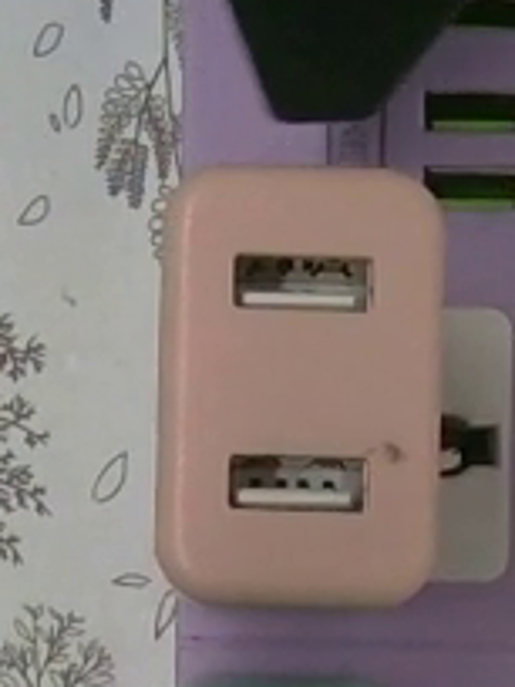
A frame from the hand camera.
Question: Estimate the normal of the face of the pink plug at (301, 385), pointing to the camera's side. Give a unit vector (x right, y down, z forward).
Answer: [0.01, -0.18, -0.98]

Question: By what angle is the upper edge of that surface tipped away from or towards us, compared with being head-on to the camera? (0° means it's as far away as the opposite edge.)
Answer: 8° away from us

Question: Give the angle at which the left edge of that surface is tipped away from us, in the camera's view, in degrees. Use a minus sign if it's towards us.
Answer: -2

